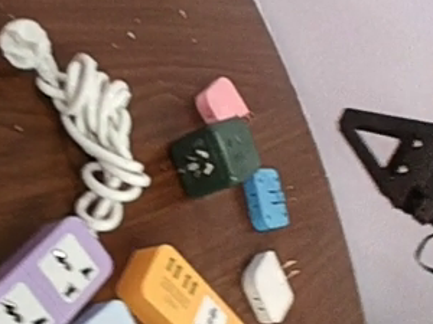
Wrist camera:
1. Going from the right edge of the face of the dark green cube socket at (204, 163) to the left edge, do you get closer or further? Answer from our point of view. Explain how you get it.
Normal (right, down, forward): x=-0.47, y=0.24, z=-0.85
Result: Further.
